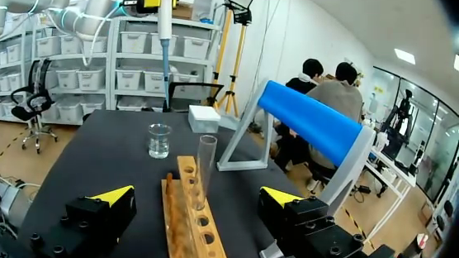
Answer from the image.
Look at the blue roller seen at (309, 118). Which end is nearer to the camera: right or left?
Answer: The right end
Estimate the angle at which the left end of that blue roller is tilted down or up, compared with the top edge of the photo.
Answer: 35° up
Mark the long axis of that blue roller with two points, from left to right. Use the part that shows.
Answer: (264, 89) and (350, 150)
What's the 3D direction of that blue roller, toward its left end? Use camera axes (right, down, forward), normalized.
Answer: [-0.34, -0.48, 0.81]
